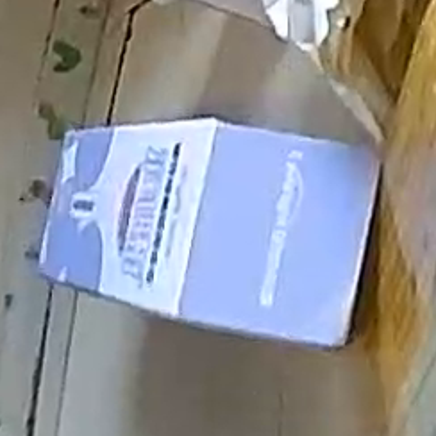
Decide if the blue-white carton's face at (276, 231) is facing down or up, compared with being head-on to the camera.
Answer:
up
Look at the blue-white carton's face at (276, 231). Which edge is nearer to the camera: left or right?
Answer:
right
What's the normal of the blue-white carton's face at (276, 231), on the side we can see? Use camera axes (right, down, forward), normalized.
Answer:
[-0.55, -0.18, -0.82]
